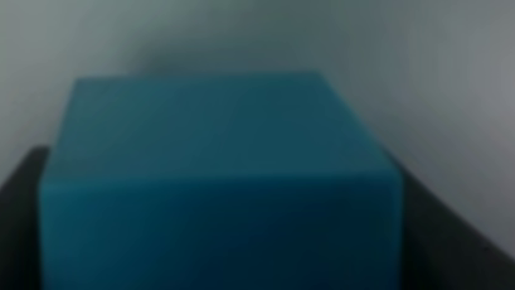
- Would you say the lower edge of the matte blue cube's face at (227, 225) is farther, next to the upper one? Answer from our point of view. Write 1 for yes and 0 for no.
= 1
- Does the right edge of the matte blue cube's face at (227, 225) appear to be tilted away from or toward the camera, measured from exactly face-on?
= Away.
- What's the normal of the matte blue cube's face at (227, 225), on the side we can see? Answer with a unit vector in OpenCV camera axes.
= x=0.17, y=0.35, z=-0.92
